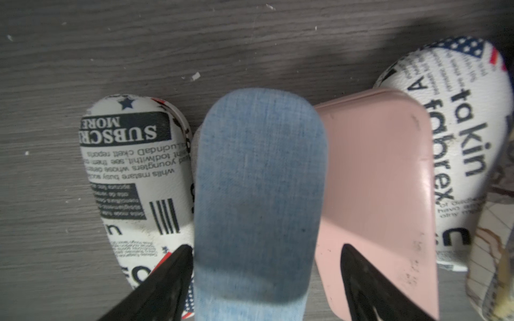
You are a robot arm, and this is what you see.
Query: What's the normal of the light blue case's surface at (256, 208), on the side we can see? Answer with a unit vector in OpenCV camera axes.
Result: [-0.08, 0.17, -0.98]
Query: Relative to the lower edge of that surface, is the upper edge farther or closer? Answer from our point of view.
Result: Closer
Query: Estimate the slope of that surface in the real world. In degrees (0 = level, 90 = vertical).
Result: 10°
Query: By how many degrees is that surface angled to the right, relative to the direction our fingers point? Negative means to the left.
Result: -3
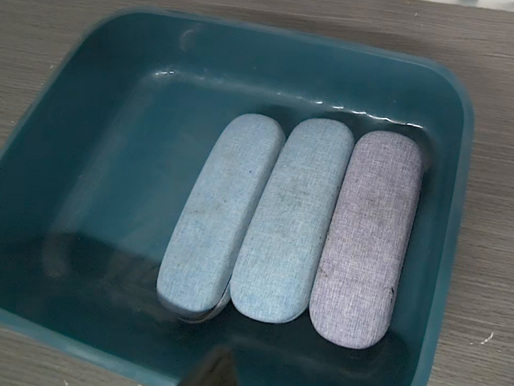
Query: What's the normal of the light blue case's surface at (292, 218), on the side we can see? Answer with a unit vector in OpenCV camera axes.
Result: [-0.45, -0.36, -0.82]
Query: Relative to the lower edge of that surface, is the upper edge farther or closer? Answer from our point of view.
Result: Farther
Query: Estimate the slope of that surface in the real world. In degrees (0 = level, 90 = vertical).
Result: 5°
